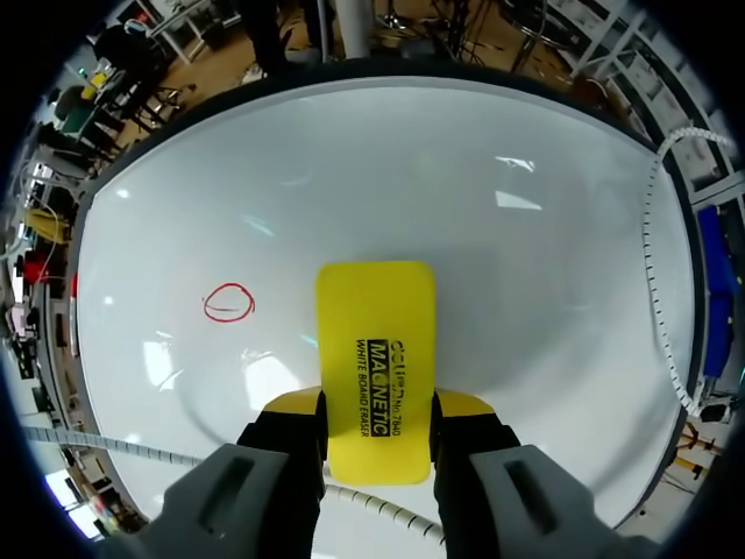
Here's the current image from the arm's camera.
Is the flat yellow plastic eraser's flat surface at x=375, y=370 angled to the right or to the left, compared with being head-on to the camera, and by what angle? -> Left by 2 degrees.
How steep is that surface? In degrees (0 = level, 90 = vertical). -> 2 degrees.
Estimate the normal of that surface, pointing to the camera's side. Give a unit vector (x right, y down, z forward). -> (-0.05, -0.07, -1.00)
